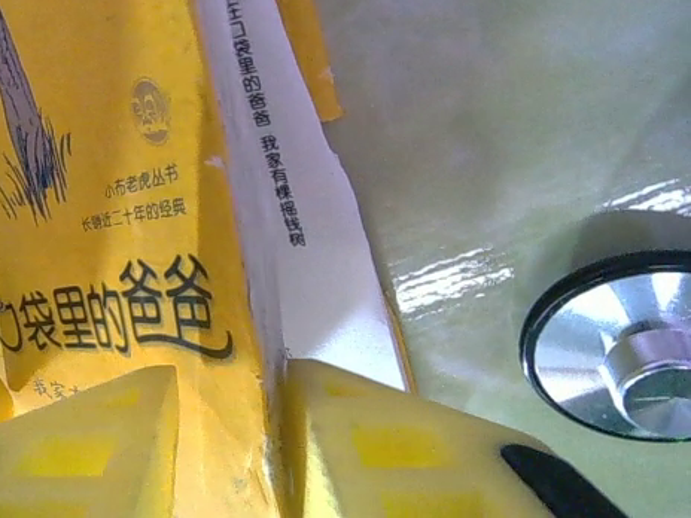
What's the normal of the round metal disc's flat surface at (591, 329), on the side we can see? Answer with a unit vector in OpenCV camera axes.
(-0.13, 0.45, -0.88)

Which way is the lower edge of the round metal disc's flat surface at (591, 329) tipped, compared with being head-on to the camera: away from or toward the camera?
away

